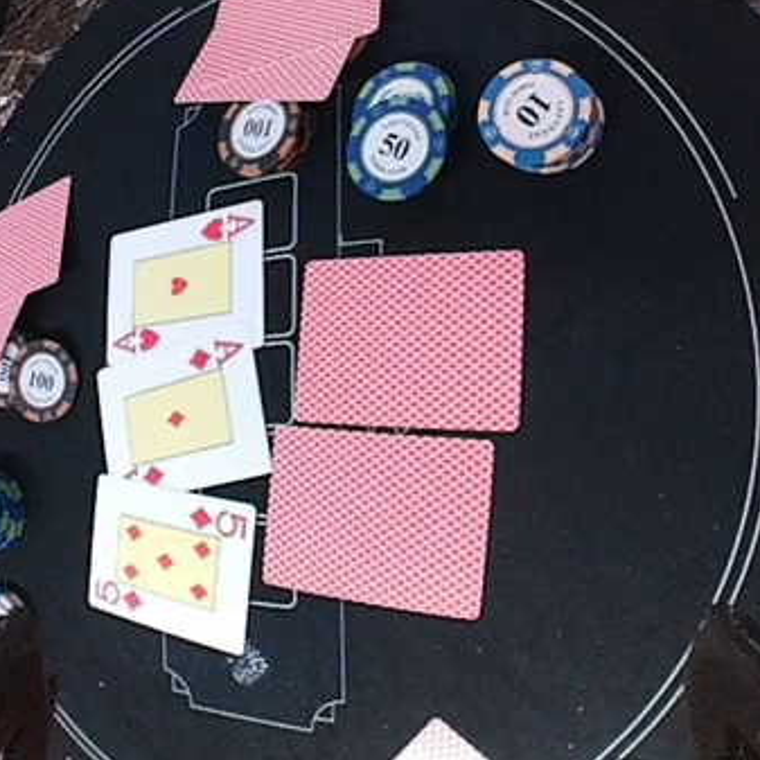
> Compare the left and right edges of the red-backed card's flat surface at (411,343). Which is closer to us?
the right edge
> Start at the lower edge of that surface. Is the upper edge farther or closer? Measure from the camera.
farther
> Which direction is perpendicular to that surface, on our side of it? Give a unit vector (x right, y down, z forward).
x=-0.42, y=-0.10, z=-0.90
